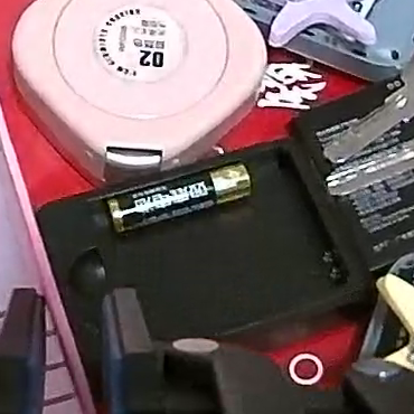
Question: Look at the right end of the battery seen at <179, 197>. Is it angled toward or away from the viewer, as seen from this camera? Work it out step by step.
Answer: Ends: right <251, 176>; left <108, 218>
Axis, left to right (right, down, forward): x=0.93, y=-0.28, z=0.26
Result: Away.

